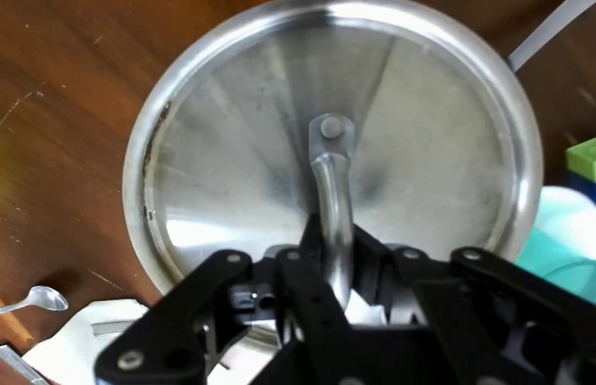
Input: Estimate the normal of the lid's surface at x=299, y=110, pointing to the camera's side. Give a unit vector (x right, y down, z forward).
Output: [0.00, 0.33, -0.94]
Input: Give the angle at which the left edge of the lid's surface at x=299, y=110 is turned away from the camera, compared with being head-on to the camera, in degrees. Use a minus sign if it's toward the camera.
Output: 0
